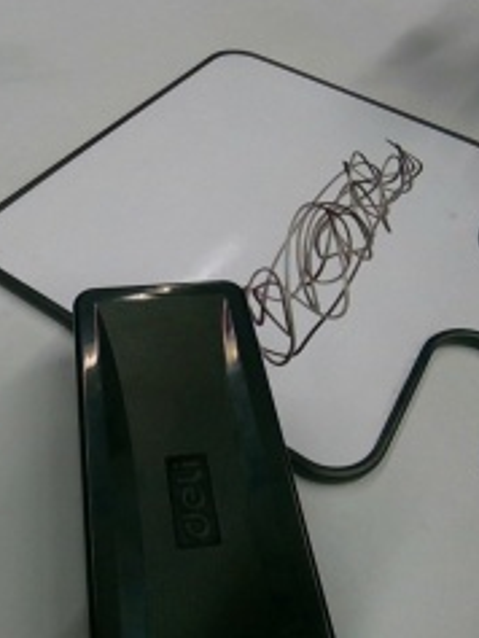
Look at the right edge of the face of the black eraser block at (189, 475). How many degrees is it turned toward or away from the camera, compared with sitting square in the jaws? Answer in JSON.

{"direction": "away", "degrees": 4}

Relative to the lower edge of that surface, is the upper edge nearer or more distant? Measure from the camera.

More distant.

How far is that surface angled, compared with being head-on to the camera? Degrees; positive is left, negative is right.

-7

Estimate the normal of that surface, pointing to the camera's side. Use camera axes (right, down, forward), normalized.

[0.18, -0.62, -0.77]

